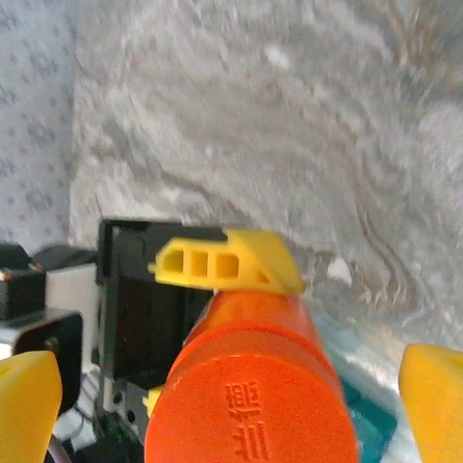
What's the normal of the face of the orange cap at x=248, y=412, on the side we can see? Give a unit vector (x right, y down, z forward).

x=-0.07, y=0.01, z=-1.00

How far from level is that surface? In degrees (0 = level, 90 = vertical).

44 deg

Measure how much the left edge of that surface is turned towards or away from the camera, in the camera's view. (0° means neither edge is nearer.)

Away from the camera by 2 deg

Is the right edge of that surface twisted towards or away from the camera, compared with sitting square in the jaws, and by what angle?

Towards the camera by 5 deg

